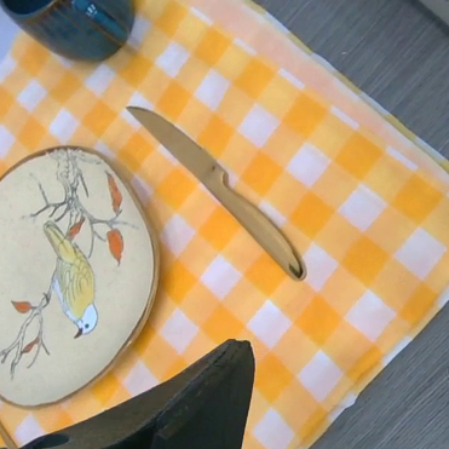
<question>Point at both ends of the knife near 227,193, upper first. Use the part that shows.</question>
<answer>135,100 and 307,274</answer>
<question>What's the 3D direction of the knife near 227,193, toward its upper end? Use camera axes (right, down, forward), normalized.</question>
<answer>[-0.56, -0.61, 0.56]</answer>
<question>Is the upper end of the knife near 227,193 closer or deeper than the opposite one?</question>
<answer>deeper</answer>
